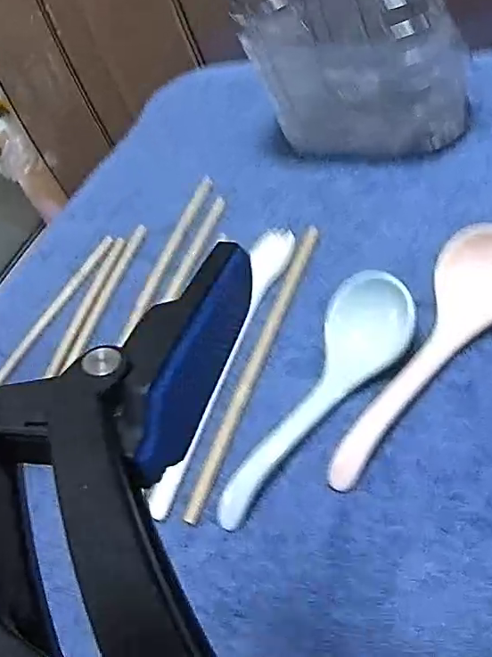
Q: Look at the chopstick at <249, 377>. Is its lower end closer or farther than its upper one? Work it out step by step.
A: Ends: lower <188, 524>; upper <315, 227>
Axis, upper to lower (right, down, forward): [-0.40, 0.85, -0.35]
Result: Closer.
